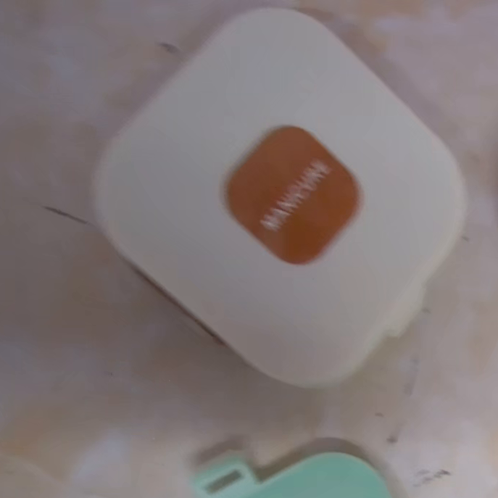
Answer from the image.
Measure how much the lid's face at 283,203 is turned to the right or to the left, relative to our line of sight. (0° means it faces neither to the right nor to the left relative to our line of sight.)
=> Left by 8°
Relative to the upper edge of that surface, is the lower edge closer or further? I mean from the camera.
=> Closer
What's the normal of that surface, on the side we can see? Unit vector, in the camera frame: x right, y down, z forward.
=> x=-0.20, y=-0.30, z=-0.93
